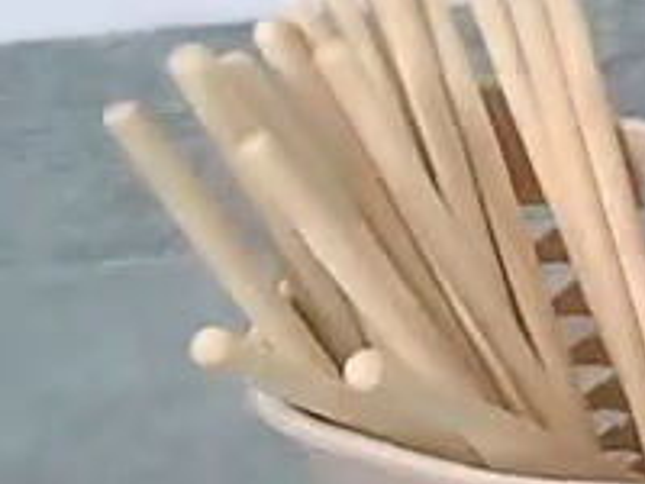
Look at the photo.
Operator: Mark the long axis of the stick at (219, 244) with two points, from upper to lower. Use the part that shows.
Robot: (116, 105) and (317, 373)
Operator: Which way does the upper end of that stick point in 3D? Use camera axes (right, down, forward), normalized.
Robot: (-0.46, -0.76, -0.45)
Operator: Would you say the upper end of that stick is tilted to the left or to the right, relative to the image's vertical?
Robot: to the left
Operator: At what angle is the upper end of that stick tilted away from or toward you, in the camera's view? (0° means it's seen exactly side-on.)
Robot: toward me by 25 degrees
